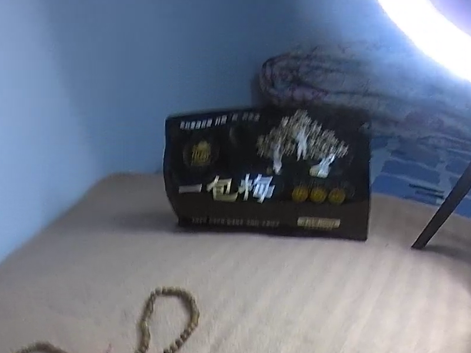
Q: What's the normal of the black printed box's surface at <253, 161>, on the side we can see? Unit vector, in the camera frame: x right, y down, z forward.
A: (-0.28, -0.06, -0.96)
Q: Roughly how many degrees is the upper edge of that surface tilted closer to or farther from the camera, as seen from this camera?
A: 6° farther
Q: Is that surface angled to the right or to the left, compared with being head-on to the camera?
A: left
